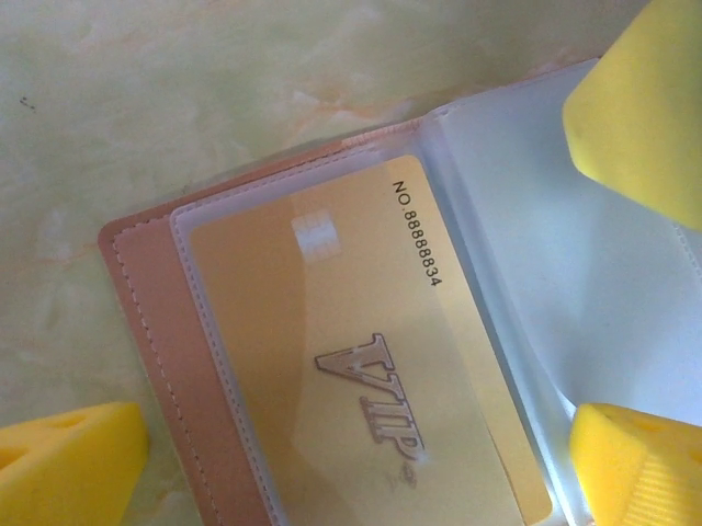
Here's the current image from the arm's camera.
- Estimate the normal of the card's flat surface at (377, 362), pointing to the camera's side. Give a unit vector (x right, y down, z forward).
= (0.07, -0.10, -0.99)
